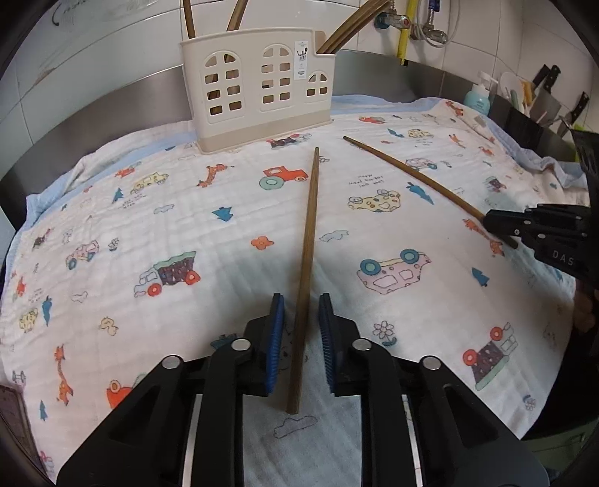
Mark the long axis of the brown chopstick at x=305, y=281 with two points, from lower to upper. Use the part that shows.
x=291, y=414 and x=317, y=147

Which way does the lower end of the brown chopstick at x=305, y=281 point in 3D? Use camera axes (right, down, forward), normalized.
(-0.10, 0.78, -0.62)

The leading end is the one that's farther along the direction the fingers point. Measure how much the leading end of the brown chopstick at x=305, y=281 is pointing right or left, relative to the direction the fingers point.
right by 6°

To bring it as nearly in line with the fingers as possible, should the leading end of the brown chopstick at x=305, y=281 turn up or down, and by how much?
turn it down by 36°

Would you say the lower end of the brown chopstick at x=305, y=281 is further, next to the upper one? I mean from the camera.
no

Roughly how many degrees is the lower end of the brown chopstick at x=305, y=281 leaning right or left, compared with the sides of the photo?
left by 5°

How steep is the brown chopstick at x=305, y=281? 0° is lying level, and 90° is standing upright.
1°

